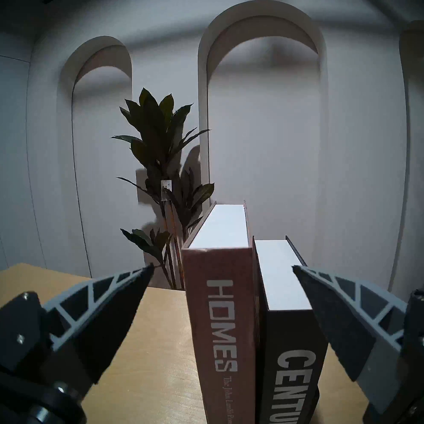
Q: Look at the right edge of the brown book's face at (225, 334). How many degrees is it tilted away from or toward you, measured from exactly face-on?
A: 4° toward
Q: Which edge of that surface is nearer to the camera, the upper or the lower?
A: upper
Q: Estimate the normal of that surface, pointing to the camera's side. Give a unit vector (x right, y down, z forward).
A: (-0.11, 0.21, -0.97)
